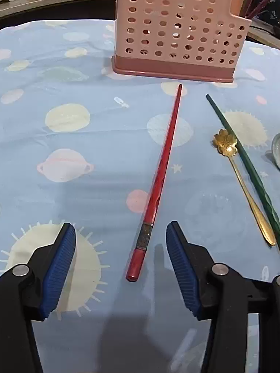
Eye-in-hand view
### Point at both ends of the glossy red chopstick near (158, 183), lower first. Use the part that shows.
(130, 281) and (180, 84)

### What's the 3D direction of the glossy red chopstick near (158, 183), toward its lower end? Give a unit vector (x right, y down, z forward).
(-0.24, 0.78, -0.58)

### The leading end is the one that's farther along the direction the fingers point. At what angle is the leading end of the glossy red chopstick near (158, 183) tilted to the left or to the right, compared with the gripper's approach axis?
21° right

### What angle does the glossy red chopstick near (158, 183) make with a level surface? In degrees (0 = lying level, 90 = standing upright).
1°

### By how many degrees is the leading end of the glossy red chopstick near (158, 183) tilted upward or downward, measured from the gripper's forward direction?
34° up

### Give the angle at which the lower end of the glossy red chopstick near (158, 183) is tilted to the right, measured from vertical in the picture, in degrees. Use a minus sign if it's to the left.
-14

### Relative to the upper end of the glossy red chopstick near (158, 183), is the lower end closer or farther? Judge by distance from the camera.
Closer

